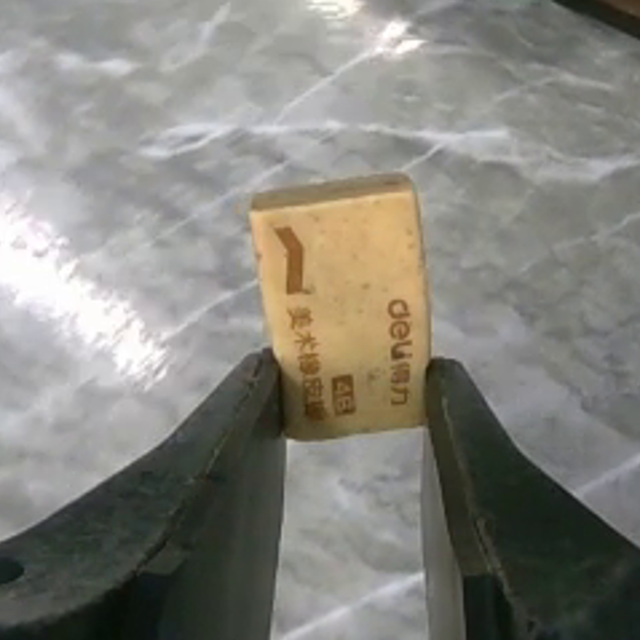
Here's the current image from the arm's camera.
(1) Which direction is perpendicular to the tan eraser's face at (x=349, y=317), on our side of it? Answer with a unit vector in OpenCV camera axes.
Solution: (0.01, 0.29, -0.96)
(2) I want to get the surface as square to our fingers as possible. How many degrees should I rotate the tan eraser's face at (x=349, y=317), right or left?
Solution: turn it left by 6°
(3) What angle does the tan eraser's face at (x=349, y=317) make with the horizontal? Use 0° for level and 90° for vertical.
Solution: 14°
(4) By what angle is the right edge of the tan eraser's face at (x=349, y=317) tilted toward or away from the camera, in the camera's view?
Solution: away from the camera by 2°
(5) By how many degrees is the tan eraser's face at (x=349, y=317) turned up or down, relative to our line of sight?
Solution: down by 17°
